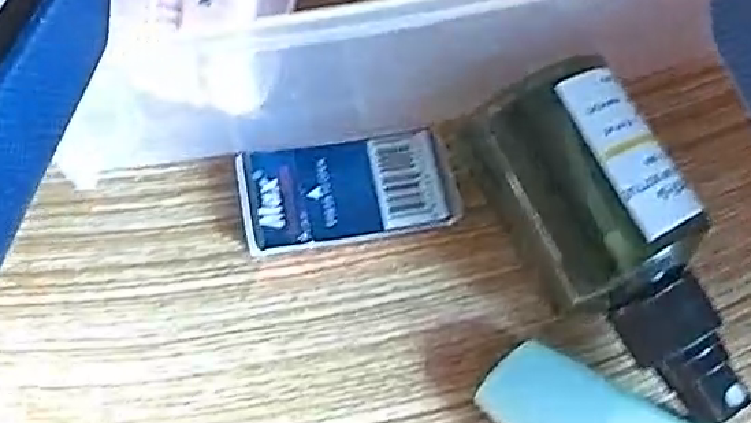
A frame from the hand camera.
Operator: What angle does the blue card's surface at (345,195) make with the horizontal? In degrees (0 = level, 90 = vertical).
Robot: 1°
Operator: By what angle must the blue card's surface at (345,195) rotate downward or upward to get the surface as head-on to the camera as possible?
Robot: turn it downward by 17°
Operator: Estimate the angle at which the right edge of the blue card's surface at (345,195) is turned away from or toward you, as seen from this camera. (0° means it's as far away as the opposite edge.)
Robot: 0°
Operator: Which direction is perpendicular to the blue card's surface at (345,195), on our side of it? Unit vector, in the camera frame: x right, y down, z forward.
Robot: [0.03, -0.27, -0.96]
